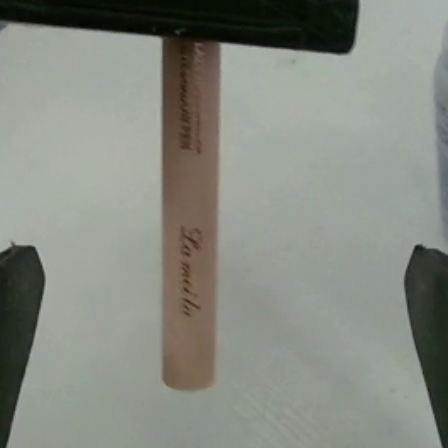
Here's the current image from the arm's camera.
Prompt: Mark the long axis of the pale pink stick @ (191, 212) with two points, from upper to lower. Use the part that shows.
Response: (191, 39) and (190, 389)

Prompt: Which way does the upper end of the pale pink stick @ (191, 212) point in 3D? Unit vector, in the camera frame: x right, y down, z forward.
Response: x=0.01, y=-0.98, z=-0.21

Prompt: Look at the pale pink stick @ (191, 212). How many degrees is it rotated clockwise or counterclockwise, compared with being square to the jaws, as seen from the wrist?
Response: Clockwise by 1 degree

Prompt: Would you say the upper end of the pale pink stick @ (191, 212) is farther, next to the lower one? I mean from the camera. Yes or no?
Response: No

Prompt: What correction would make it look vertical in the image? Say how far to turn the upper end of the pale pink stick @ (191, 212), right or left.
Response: 0 degrees

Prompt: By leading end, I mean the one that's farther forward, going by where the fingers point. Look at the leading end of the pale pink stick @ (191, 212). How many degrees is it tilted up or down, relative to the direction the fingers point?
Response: Up by 48 degrees

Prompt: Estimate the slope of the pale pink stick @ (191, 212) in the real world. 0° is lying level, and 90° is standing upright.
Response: 46 degrees

